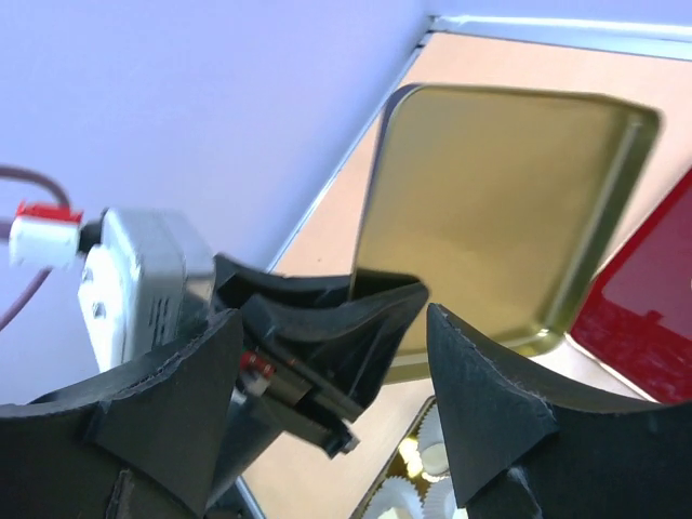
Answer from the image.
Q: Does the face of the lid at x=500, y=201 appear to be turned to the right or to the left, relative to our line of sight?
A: Right
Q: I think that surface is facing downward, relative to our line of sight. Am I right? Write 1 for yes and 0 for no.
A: 1
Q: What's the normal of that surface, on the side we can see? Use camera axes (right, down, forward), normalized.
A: (0.35, 0.50, -0.79)
